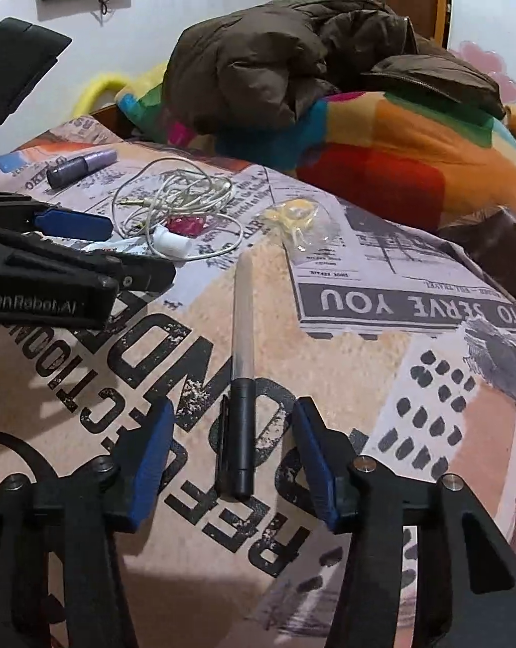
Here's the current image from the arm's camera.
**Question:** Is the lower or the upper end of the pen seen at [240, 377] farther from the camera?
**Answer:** the upper end

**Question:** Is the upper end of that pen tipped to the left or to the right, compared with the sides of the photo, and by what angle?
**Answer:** 3 degrees to the right

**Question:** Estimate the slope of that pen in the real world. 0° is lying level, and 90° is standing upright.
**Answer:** 4 degrees

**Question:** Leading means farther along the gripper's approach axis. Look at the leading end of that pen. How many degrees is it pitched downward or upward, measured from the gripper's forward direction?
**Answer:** 35 degrees upward

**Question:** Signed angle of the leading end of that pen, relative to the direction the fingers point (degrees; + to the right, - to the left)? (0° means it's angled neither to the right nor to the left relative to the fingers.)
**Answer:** 4

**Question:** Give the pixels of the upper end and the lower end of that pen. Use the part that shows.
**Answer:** [246, 252] and [234, 500]

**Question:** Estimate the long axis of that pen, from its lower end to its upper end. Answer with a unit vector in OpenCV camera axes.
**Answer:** [0.00, -0.75, 0.66]

